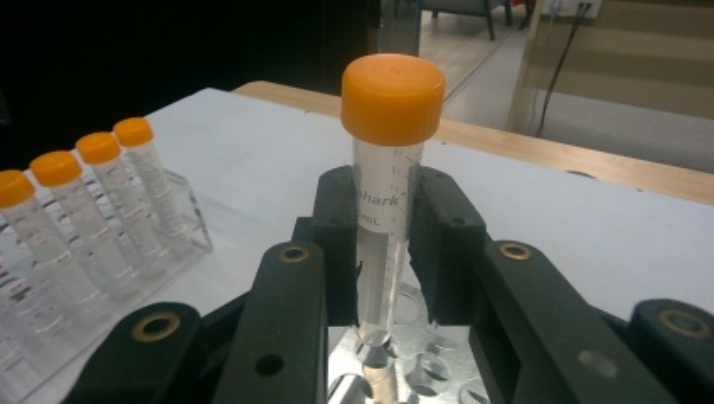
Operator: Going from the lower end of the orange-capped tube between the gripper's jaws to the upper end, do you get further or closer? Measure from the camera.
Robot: closer
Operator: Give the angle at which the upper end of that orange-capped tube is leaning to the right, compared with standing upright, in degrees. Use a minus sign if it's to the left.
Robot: 2
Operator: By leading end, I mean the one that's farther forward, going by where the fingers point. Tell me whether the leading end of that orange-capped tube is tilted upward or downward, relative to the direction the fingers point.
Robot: downward
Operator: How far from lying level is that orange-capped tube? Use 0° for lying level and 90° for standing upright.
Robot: 84°
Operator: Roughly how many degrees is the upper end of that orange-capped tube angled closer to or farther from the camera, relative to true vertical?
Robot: closer to the camera by 6°
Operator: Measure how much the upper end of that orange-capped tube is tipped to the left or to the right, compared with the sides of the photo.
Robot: to the right by 4°
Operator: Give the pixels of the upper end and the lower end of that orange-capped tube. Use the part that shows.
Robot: (395, 54) and (373, 345)
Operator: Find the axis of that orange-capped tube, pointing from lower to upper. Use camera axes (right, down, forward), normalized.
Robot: [0.00, -0.71, -0.71]
